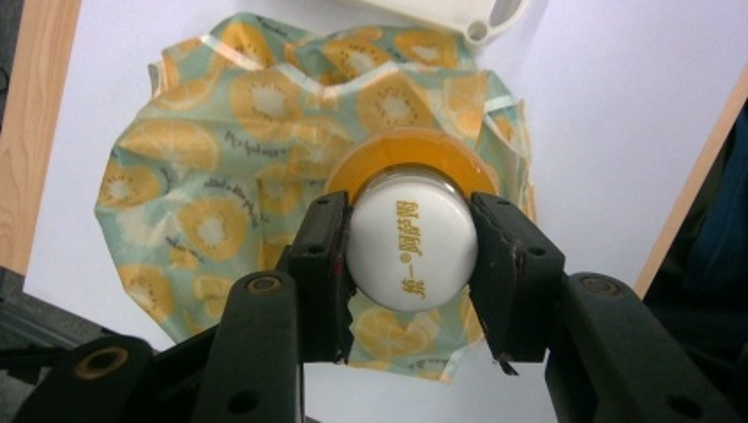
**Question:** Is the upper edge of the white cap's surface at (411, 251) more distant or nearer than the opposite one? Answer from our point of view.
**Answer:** nearer

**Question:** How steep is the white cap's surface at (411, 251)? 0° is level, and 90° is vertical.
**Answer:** 4°

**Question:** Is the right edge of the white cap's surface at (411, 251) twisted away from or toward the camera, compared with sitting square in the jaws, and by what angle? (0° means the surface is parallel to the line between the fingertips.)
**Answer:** toward by 4°

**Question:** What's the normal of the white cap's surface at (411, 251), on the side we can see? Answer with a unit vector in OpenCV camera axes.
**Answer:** x=-0.07, y=0.18, z=-0.98

